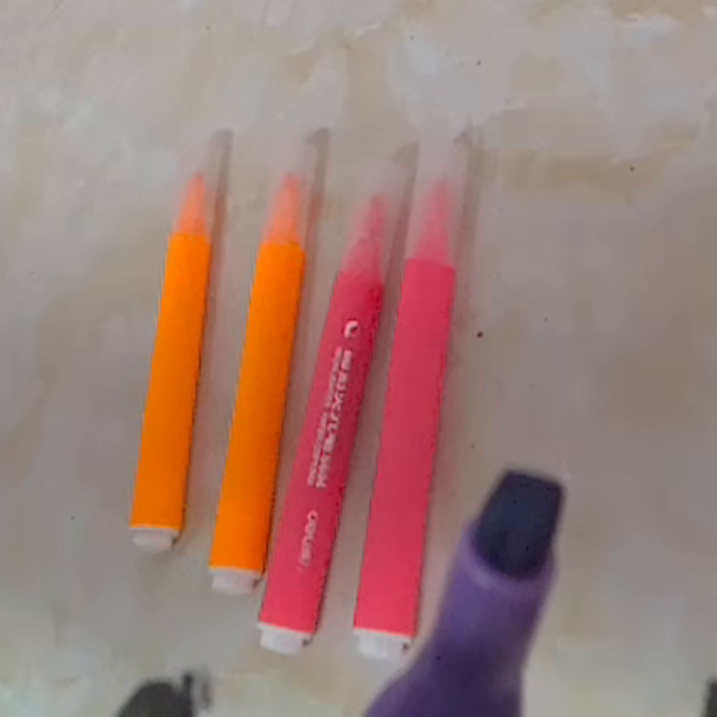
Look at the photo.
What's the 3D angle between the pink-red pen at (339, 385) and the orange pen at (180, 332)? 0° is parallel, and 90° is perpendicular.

14°

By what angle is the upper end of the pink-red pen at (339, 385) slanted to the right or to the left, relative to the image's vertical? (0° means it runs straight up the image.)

Right by 12°

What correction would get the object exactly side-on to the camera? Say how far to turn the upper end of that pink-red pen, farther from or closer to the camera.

Turn it closer to the camera by 10°

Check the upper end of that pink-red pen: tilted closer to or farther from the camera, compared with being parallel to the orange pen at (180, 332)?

Closer

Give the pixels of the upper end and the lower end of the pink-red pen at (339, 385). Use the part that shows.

(392, 145) and (281, 652)

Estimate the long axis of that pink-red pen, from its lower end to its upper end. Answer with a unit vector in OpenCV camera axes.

x=0.22, y=-0.96, z=0.20

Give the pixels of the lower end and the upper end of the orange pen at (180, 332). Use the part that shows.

(150, 550) and (207, 129)

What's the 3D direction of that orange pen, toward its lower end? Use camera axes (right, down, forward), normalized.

x=-0.04, y=0.93, z=-0.36

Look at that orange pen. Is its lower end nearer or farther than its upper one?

Nearer

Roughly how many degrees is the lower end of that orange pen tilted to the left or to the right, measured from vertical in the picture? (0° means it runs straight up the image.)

Left by 8°

